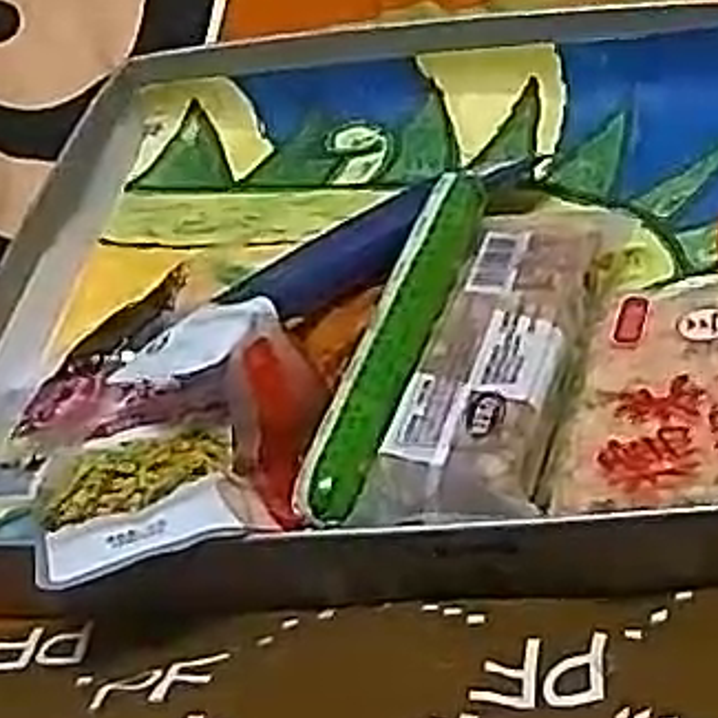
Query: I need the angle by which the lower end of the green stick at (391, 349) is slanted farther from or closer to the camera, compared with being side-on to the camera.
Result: 41 degrees closer
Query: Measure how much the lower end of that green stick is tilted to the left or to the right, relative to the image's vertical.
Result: 25 degrees left
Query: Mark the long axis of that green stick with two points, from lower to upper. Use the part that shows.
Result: (313, 524) and (472, 177)
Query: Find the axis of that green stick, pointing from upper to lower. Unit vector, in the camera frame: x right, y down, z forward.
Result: [-0.33, 0.70, -0.63]
